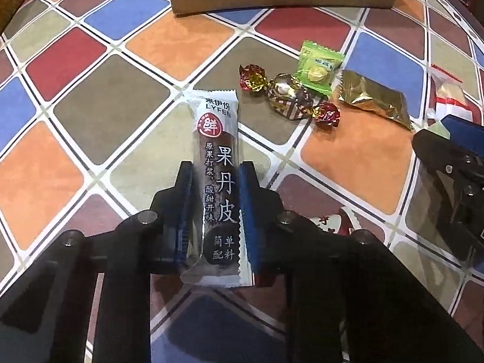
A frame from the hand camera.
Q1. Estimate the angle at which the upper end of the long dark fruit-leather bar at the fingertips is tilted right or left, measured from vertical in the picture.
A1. left by 2°

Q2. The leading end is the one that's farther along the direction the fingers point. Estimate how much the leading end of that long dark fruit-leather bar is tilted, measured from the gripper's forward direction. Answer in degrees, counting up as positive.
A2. 38

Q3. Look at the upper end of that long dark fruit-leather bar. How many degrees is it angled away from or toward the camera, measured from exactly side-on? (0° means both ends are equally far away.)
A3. away by 20°

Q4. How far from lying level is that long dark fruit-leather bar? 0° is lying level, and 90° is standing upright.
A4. 1°

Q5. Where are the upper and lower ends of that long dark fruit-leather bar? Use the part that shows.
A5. x=213, y=90 and x=219, y=286

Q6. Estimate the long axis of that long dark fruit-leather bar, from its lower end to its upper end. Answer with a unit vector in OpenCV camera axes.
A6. [-0.07, -0.94, 0.32]

